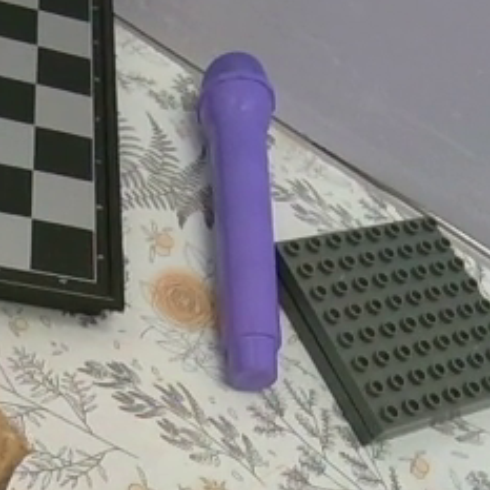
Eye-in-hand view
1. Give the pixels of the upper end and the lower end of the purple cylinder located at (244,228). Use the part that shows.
(234,53) and (253,390)
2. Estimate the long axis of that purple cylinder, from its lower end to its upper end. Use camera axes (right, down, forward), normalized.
(-0.06, -0.79, 0.61)
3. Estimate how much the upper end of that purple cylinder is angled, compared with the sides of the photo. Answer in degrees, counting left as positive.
3
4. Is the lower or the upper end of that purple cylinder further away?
Upper
